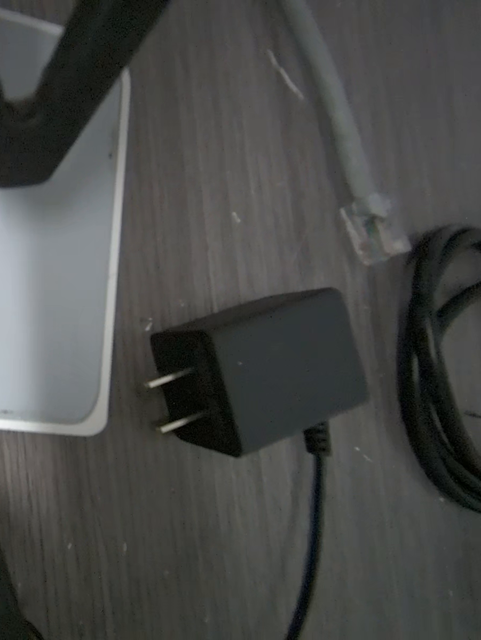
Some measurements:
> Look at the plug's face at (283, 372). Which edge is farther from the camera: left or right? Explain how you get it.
Normal (right, down, forward): [0.74, -0.08, -0.67]
Result: right
